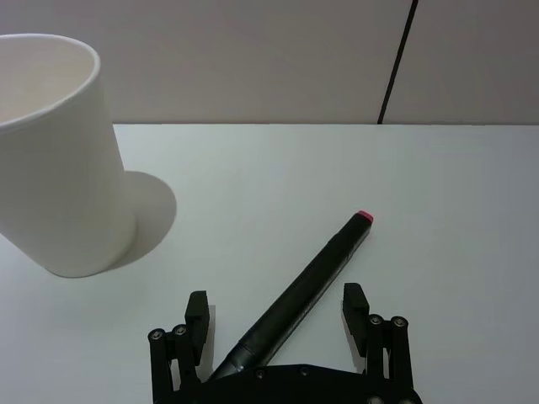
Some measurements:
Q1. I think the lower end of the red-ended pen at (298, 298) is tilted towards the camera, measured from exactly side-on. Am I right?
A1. yes

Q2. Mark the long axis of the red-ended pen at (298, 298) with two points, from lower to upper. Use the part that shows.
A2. (220, 390) and (370, 214)

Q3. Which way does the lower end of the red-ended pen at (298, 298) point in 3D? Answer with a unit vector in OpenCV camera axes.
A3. (-0.64, 0.53, -0.55)

